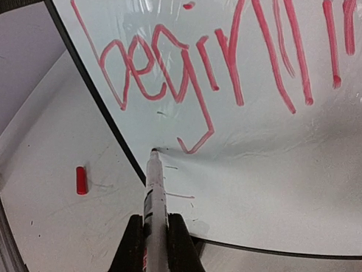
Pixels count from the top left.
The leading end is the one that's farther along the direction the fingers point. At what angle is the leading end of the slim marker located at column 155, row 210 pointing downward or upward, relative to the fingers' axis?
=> downward by 10 degrees
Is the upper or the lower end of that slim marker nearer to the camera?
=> the lower end
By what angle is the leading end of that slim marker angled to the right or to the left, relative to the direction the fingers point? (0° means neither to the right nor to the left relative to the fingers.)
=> to the left by 1 degree
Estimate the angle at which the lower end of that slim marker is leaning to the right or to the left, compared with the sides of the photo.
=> 0 degrees
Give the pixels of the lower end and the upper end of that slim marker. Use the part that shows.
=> column 156, row 271 and column 155, row 149
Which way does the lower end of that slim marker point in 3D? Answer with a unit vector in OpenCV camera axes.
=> (0.10, 0.42, -0.90)
